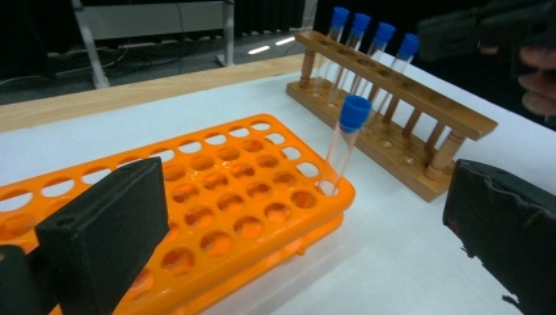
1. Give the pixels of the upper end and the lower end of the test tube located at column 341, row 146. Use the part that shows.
column 359, row 96 and column 323, row 194
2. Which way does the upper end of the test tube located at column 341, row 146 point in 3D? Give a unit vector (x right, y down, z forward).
x=0.12, y=-0.72, z=-0.69
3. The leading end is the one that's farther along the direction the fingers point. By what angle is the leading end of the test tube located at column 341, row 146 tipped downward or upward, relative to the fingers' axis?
down by 64 degrees
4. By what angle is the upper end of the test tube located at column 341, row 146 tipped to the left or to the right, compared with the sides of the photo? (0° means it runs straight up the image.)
right by 20 degrees
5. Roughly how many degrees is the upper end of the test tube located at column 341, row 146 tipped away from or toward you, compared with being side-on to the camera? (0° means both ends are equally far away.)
toward by 39 degrees
